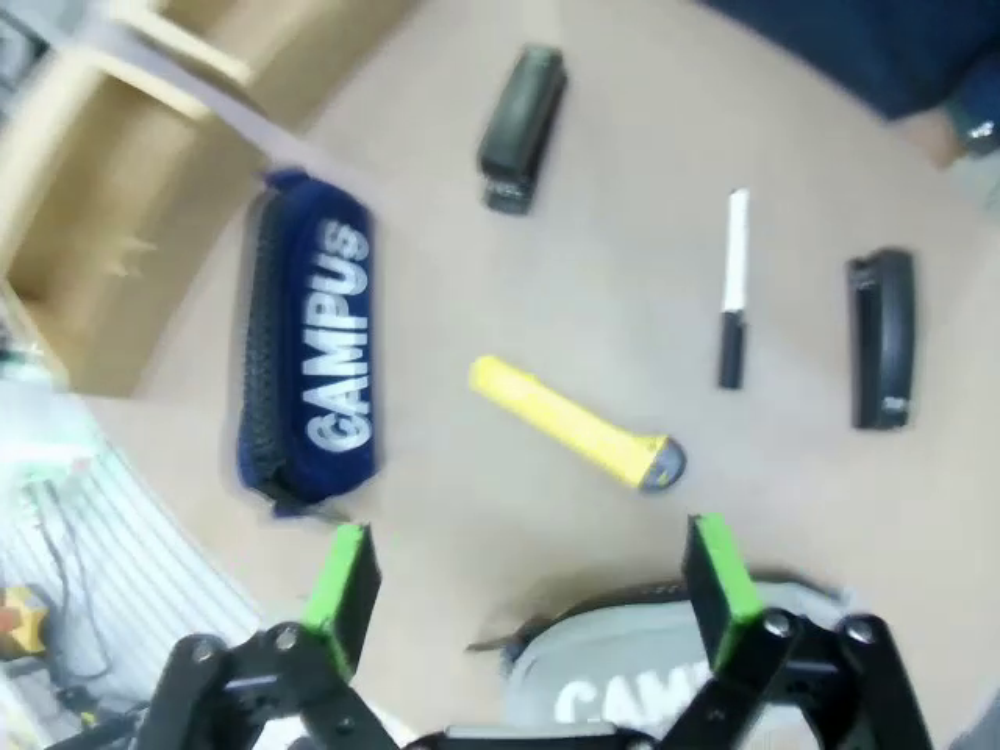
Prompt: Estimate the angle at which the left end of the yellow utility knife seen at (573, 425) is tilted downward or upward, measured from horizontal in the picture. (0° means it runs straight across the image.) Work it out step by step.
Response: Ends: left (470, 366); right (676, 484)
Result: Upward by 30°.

